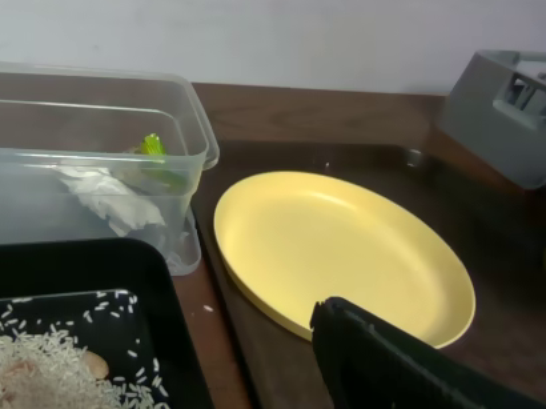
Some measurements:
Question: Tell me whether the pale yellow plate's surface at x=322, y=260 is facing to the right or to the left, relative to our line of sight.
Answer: right

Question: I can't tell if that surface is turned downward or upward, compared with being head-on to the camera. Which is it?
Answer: up

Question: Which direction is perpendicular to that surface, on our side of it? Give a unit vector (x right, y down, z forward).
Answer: [0.28, -0.76, -0.58]

